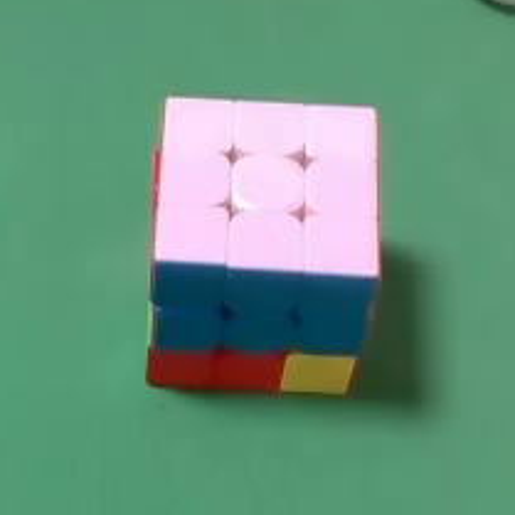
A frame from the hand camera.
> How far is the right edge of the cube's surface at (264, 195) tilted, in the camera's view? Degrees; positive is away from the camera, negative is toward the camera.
8
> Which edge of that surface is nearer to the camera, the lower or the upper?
Lower.
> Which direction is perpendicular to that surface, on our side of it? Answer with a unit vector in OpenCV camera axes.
x=0.10, y=-0.61, z=-0.79
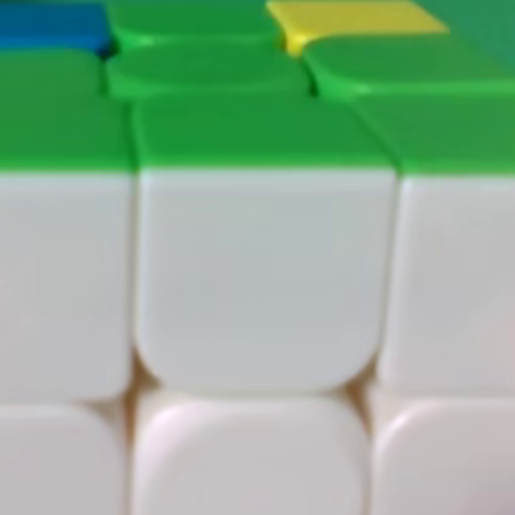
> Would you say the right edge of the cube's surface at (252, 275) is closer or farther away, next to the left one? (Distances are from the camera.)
Farther away.
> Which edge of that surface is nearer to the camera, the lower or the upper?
Upper.
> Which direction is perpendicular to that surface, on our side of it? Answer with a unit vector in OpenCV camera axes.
x=0.15, y=0.48, z=-0.87
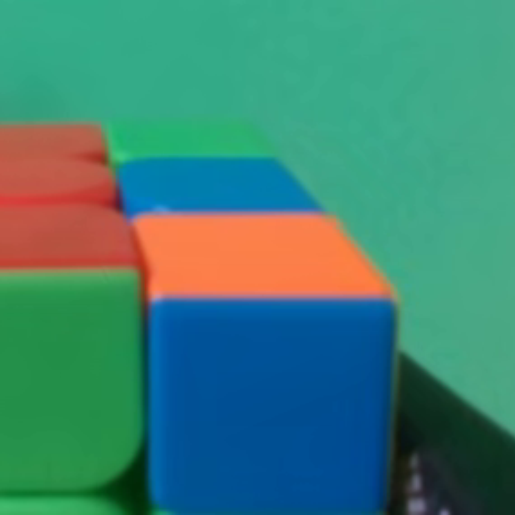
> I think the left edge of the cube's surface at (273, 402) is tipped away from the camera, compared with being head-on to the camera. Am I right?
No.
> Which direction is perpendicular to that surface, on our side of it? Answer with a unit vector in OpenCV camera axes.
x=0.17, y=0.32, z=-0.93
